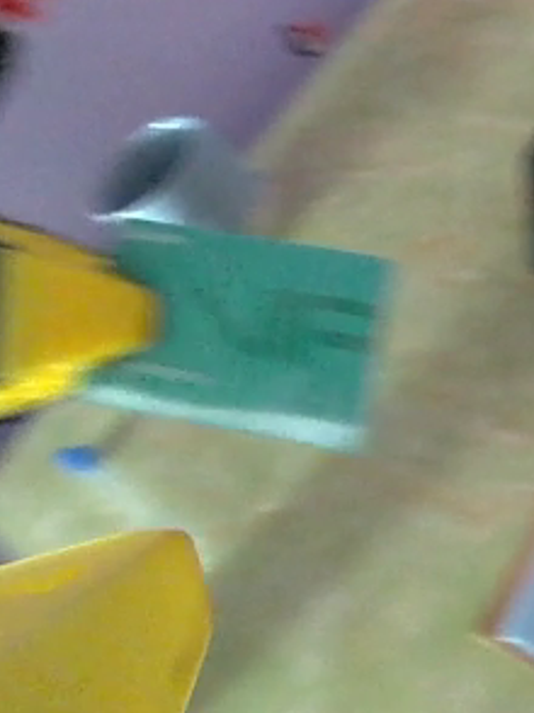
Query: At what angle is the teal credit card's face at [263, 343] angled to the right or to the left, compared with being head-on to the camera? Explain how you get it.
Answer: Normal (right, down, forward): [-0.45, -0.05, -0.89]
Result: 27° left.
